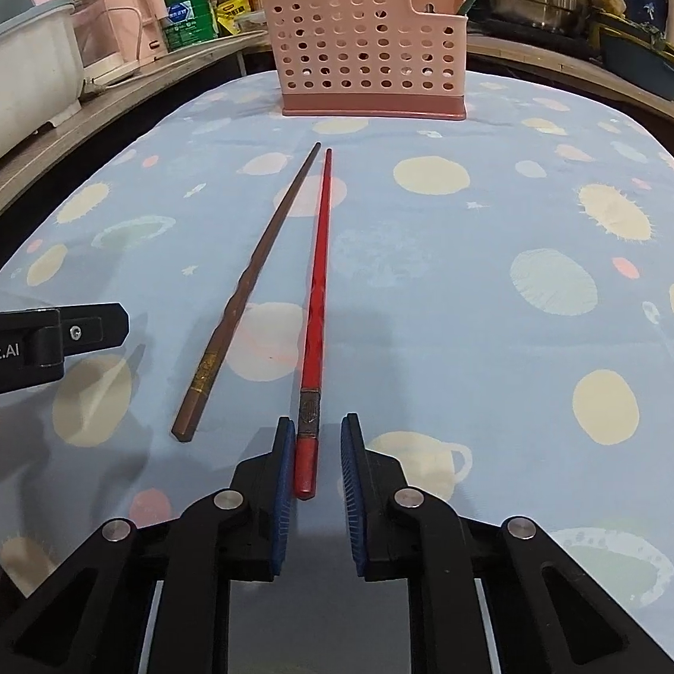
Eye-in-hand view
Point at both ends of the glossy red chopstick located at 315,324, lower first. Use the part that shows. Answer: 303,500 and 329,149
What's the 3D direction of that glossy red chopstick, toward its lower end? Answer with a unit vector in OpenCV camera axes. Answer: [-0.02, 0.80, -0.60]
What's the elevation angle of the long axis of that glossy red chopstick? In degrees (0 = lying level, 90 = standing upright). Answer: 1°
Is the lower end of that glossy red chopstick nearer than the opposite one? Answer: Yes
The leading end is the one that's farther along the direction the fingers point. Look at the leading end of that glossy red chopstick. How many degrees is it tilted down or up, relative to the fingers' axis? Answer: Up by 39°
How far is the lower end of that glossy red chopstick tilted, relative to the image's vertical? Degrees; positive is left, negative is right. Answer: 4
